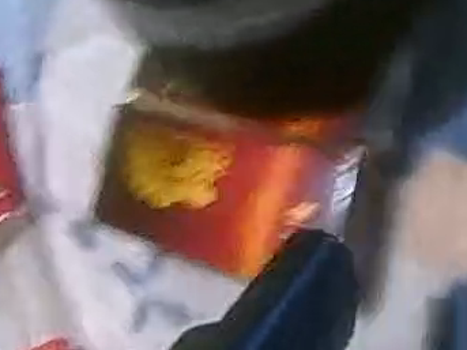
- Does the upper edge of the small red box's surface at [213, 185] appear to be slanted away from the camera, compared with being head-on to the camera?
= yes
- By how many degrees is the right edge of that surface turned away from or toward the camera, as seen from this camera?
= toward by 24 degrees
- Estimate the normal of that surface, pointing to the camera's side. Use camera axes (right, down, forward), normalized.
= [-0.38, -0.18, -0.91]
